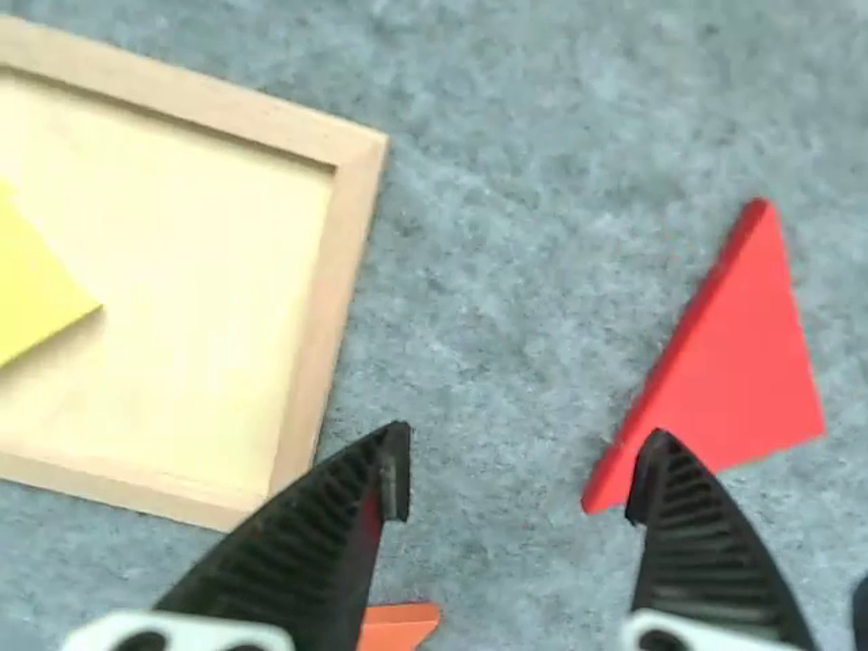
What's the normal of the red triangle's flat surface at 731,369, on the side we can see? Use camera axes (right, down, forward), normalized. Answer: [0.04, 0.39, -0.92]
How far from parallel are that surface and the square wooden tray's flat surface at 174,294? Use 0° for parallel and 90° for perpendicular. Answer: 4 degrees
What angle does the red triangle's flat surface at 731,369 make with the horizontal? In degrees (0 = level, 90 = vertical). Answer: 4 degrees
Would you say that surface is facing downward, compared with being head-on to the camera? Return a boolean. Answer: true
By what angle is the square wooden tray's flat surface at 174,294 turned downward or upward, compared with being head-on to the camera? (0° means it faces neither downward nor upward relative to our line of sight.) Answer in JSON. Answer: {"direction": "down", "degrees": 21}
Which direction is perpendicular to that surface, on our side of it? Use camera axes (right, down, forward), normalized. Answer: [-0.03, 0.38, -0.93]
